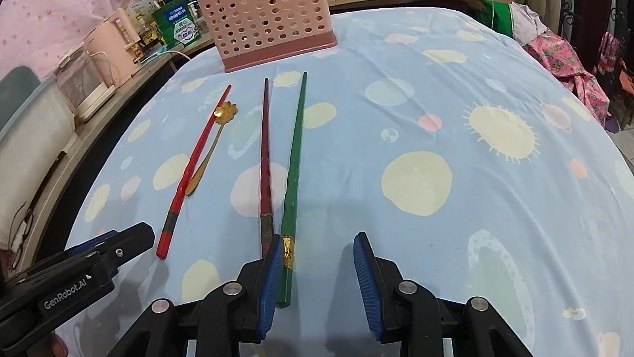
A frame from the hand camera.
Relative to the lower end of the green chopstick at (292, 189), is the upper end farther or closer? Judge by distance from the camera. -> farther
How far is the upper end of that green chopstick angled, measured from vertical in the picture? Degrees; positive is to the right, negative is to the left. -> 5
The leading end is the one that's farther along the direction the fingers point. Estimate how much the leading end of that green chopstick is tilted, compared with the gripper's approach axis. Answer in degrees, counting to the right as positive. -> 0
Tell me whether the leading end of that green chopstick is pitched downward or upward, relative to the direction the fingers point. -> upward
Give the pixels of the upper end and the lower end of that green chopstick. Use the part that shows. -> (304, 71) and (284, 307)
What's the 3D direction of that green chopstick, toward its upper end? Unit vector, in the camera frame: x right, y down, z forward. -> [0.00, -0.76, 0.65]
